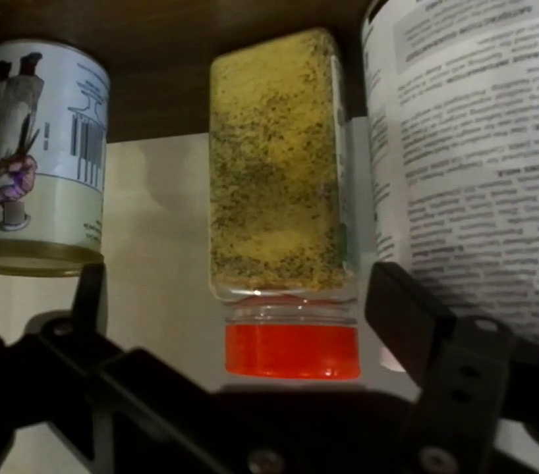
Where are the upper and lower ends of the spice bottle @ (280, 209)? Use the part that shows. (271, 36) and (288, 377)
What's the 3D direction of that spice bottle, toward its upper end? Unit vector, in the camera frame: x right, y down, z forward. (-0.04, -0.98, 0.19)
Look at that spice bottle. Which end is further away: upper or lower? Upper
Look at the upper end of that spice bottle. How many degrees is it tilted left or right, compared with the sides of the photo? Left by 3°
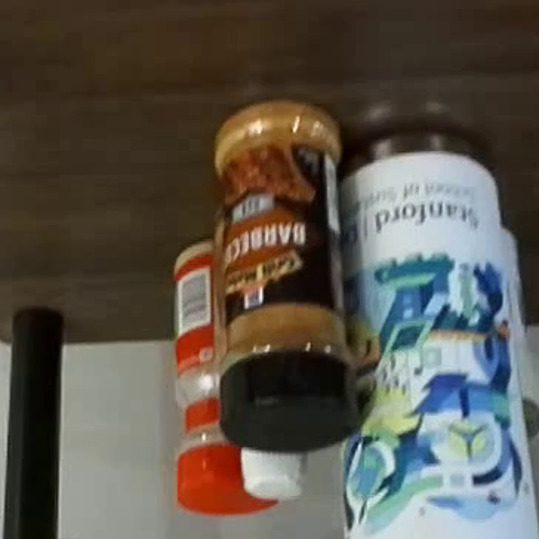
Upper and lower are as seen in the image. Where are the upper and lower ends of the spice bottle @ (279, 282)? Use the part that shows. (267, 102) and (290, 453)
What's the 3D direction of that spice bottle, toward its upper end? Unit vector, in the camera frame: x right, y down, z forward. (-0.06, -0.86, 0.50)
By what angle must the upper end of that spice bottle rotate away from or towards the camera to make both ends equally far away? Turn it towards the camera by 30°
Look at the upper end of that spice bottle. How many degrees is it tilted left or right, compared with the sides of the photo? Left by 4°
